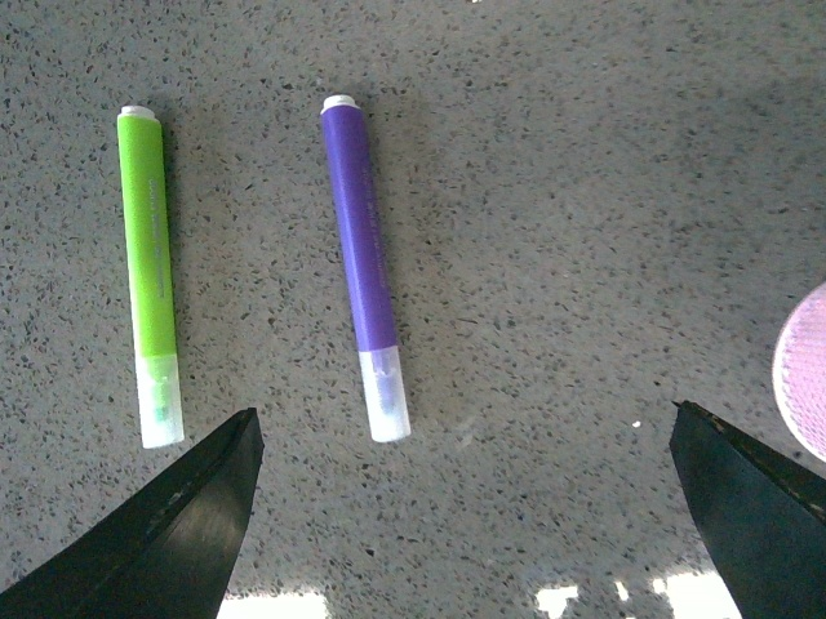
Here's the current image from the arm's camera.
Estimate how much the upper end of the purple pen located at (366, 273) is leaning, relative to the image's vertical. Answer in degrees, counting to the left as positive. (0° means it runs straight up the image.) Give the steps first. Ends: upper (340, 95); lower (390, 441)
Result: 8
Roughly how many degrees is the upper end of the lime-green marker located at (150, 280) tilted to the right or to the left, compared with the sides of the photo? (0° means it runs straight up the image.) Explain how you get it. Ends: upper (137, 106); lower (163, 446)
Result: 4° left.
